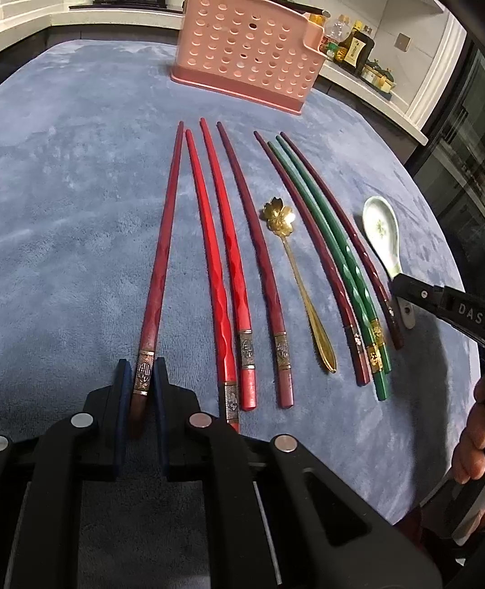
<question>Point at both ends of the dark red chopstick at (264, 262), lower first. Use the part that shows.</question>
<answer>(287, 407) and (218, 122)</answer>
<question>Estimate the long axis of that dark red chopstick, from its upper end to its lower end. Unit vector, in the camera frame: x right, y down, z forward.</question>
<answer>(0.15, 0.90, -0.40)</answer>
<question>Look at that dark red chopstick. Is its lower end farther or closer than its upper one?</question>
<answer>Closer</answer>
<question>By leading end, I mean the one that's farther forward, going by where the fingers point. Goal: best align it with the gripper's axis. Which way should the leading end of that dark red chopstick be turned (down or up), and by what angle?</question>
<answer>Turn it down by 49°</answer>
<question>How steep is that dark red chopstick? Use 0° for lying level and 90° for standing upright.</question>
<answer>0°</answer>
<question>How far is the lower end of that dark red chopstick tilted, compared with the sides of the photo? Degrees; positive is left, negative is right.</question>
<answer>-14</answer>
